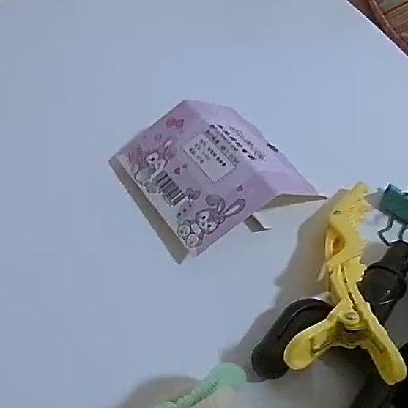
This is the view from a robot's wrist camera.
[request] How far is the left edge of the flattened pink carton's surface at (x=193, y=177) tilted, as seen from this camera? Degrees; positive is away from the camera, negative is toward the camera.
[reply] 19
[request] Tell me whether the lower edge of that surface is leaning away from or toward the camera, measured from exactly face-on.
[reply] toward
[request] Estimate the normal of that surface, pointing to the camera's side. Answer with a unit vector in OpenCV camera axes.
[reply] (-0.26, -0.41, -0.87)
